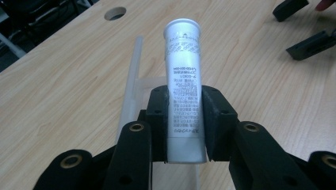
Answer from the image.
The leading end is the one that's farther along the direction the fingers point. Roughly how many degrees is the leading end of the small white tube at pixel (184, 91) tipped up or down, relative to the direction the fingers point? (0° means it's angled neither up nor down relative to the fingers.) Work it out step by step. Ends: upper (181, 18); lower (186, 163)
Axis, lower to upper (right, down, forward): (0.00, -0.93, 0.37)
Fingers: (0.00, -0.32, 0.95)
Result: Up by 50 deg.
